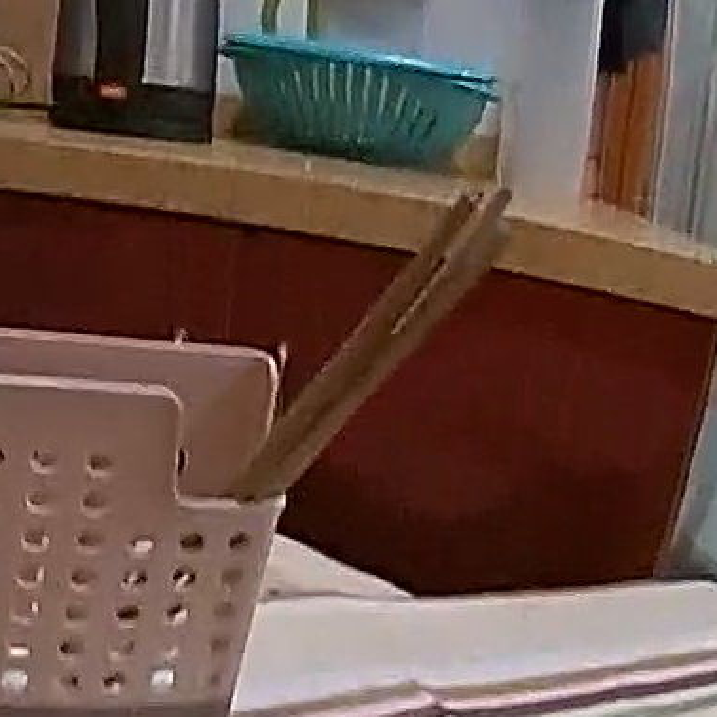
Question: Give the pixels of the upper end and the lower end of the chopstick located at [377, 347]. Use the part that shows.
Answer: [507, 188] and [241, 502]

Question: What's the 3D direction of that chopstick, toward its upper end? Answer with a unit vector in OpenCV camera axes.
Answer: (0.60, -0.68, -0.41)

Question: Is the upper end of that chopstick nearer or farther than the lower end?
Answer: Nearer

